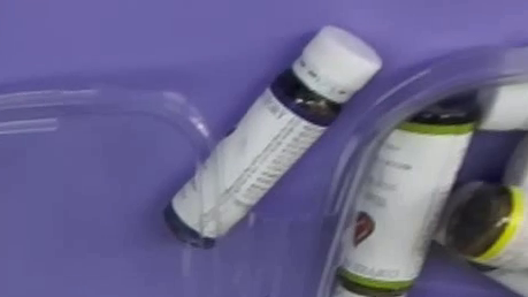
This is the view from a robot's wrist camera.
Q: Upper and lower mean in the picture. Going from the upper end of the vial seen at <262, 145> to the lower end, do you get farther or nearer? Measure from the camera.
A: farther
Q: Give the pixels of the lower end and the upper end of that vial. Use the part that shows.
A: <179, 239> and <358, 37>
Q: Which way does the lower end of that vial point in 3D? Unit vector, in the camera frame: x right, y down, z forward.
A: [-0.59, 0.74, 0.31]
